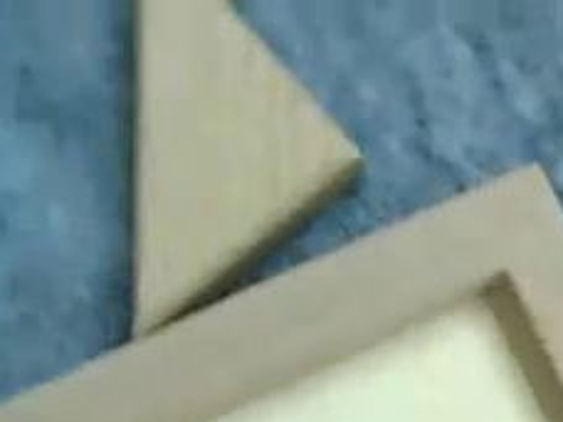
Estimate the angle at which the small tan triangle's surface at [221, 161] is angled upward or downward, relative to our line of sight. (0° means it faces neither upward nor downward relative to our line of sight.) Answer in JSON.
{"direction": "up", "degrees": 13}
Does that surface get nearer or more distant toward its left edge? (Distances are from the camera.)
more distant
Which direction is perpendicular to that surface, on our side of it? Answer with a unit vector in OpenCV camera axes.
[-0.15, -0.20, -0.97]
